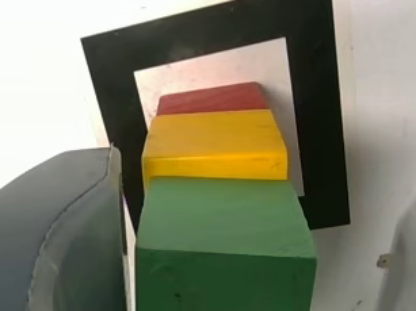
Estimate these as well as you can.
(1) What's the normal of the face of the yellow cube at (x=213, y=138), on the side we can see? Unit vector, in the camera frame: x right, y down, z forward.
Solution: [-0.06, -0.93, -0.36]
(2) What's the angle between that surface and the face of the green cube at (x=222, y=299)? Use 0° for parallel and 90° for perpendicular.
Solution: 84°.
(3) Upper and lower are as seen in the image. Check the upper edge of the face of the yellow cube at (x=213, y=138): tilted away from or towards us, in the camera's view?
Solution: Away.
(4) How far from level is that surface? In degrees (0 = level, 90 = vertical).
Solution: 89°.
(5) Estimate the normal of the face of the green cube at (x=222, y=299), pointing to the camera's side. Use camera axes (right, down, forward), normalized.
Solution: [-0.01, 0.27, -0.96]
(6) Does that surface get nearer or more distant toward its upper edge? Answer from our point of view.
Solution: Nearer.
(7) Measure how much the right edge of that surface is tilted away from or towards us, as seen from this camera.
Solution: Away by 1°.
